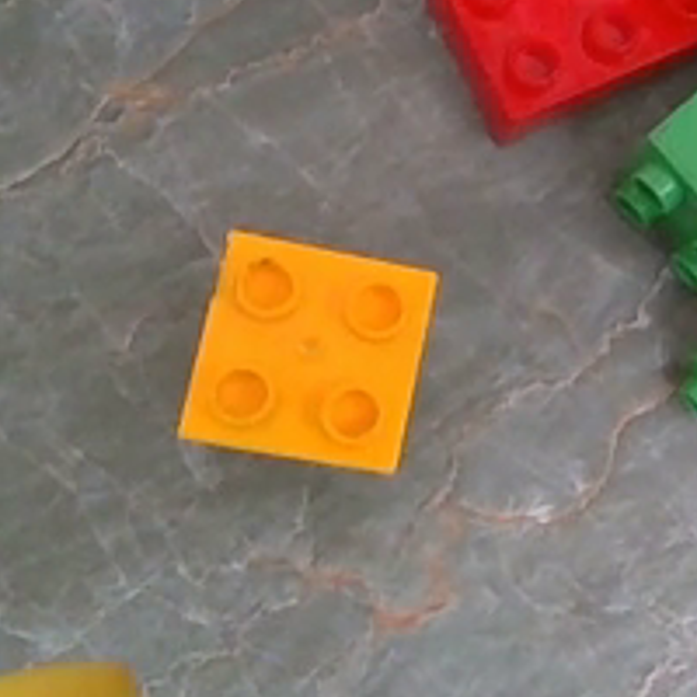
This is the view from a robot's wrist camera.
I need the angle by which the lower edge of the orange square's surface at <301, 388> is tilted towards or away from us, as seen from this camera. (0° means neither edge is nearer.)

1 deg towards

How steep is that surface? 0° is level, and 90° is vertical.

2 deg

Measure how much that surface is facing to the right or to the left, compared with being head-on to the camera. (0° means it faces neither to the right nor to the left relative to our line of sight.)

2 deg left

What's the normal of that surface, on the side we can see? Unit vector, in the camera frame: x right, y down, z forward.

x=0.00, y=-0.04, z=-1.00

